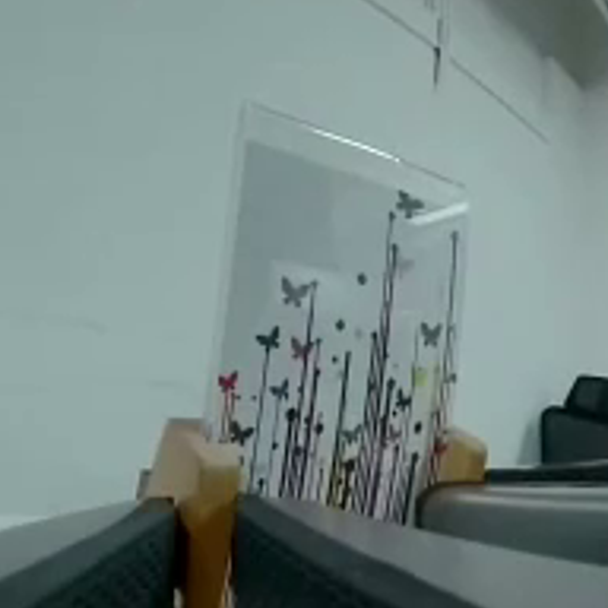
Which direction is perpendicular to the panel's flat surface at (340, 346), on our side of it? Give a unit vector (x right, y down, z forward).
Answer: (0.61, 0.01, -0.79)
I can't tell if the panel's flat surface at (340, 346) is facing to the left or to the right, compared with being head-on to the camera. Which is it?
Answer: to the right
